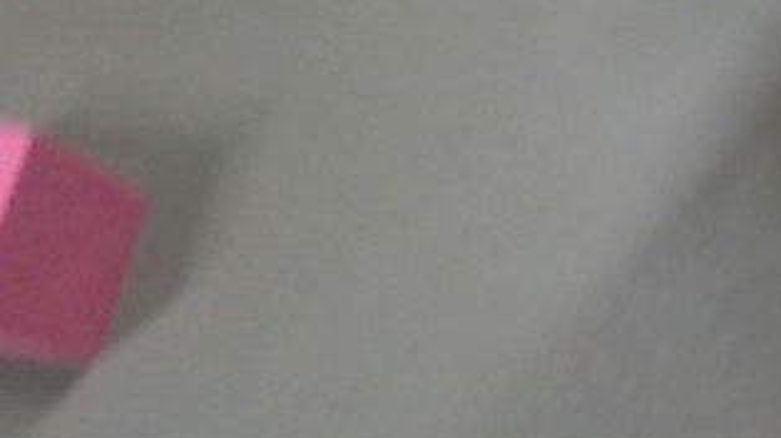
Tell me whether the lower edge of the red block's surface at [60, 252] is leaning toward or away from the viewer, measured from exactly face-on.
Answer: Away from the viewer
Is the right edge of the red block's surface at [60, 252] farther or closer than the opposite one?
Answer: Farther
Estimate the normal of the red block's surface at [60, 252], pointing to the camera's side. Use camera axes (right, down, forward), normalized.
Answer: (0.92, 0.12, -0.37)
